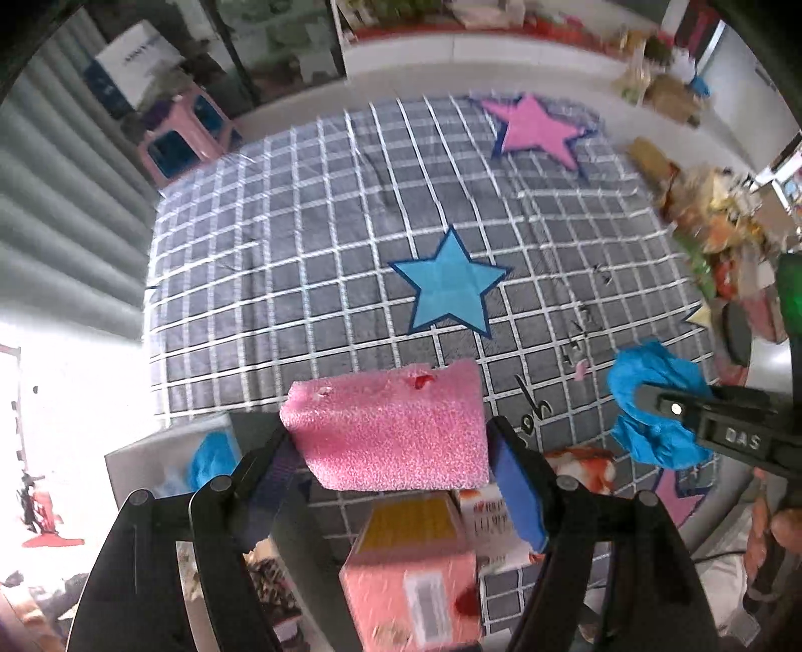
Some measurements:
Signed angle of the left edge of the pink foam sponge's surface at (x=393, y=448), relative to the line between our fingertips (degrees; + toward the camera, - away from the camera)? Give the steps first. Normal (right, down, forward): x=-0.11, y=0.44, z=-0.89
Line between the fingertips: x=1.00, y=0.01, z=0.04
Result: -8
